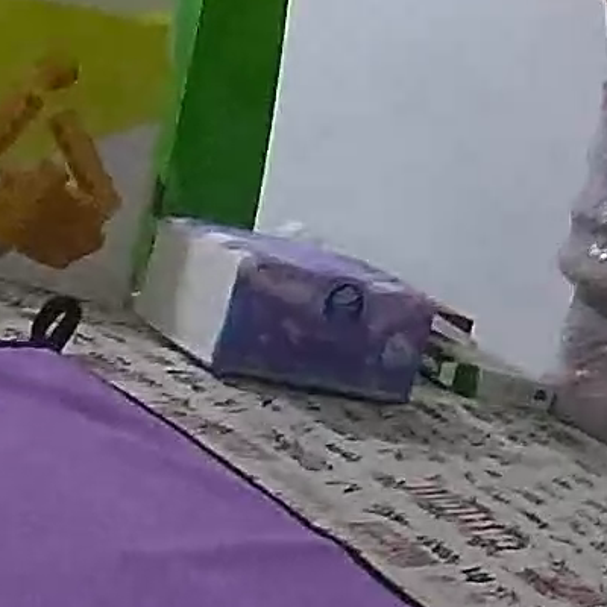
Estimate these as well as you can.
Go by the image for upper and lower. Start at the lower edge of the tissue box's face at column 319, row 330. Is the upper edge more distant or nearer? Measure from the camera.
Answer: Nearer
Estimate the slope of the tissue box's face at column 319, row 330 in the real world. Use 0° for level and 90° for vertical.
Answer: 88 deg
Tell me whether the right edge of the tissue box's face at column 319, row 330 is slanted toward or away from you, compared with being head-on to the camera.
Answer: Away from me
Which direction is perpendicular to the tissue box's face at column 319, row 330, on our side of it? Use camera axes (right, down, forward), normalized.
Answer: [0.52, 0.25, -0.82]
